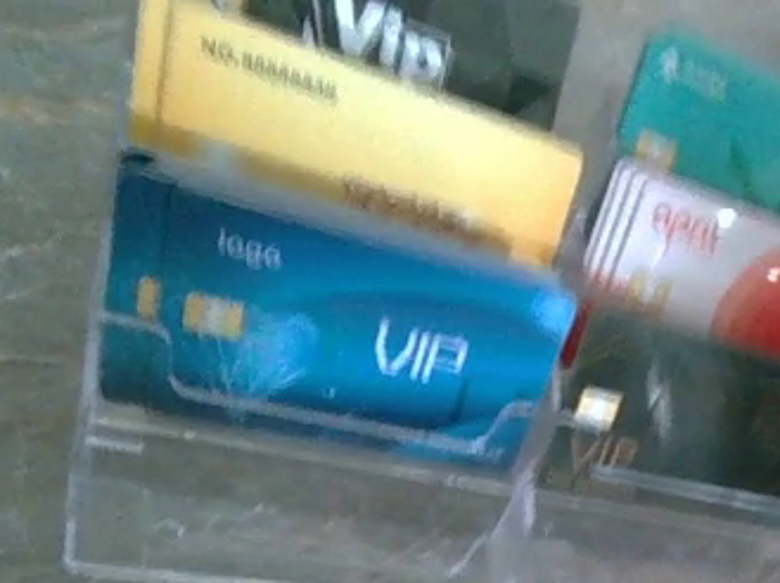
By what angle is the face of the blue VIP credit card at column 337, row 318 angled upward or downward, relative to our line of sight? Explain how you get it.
Normal (right, down, forward): x=0.08, y=0.43, z=-0.90
Result: Downward by 27°.
